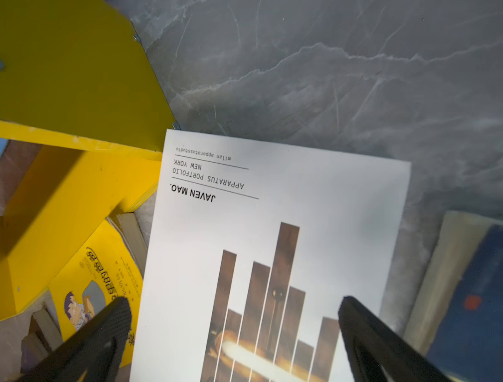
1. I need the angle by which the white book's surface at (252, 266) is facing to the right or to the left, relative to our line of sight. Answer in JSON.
{"direction": "left", "degrees": 20}
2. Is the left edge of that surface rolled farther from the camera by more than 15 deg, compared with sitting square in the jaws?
yep
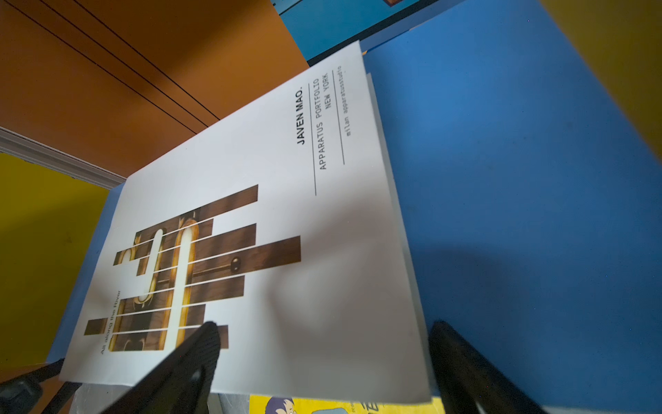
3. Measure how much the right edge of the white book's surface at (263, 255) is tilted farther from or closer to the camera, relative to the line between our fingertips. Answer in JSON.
{"direction": "closer", "degrees": 28}
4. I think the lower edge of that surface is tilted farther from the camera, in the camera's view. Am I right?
nope
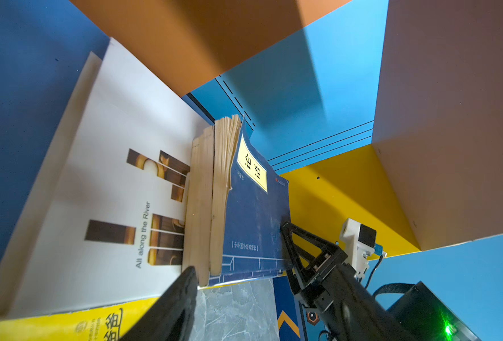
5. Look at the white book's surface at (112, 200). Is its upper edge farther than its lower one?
yep
